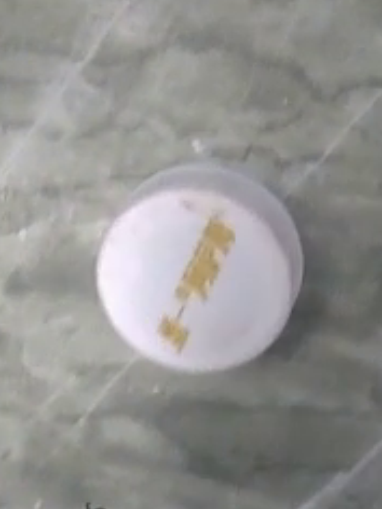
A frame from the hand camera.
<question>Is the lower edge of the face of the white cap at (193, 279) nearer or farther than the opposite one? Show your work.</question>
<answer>Normal (right, down, forward): [-0.18, 0.29, -0.94]
Result: Farther.</answer>
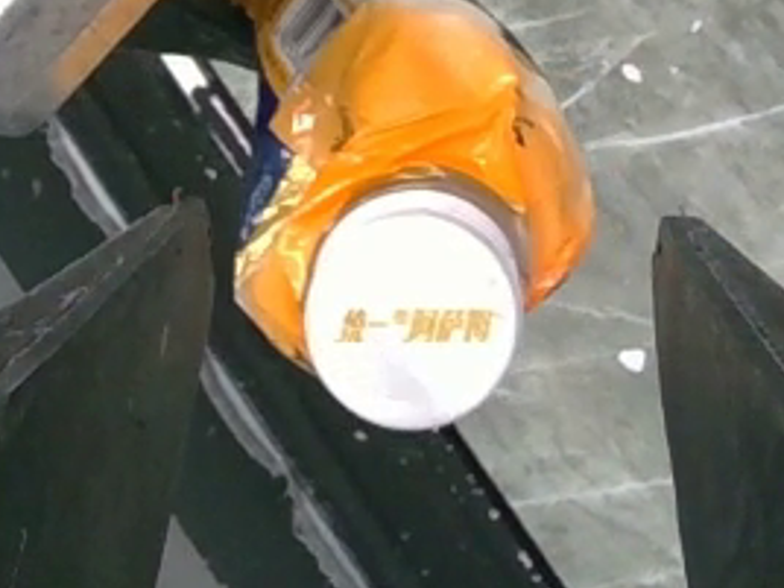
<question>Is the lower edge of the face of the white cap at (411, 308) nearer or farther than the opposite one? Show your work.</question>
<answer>Normal (right, down, forward): [-0.04, 0.20, -0.98]
Result: Farther.</answer>
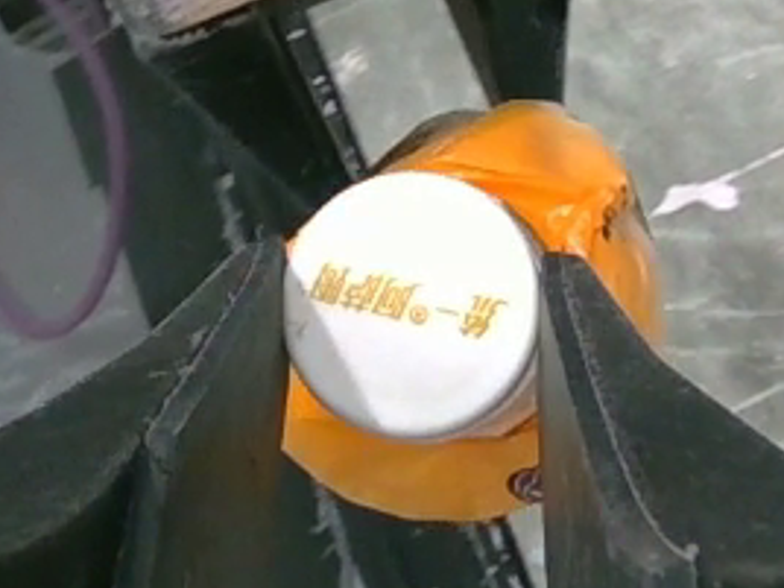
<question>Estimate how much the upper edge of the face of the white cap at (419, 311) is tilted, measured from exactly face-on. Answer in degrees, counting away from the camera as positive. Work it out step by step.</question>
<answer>Normal (right, down, forward): [-0.21, -0.13, -0.97]
Result: 7</answer>
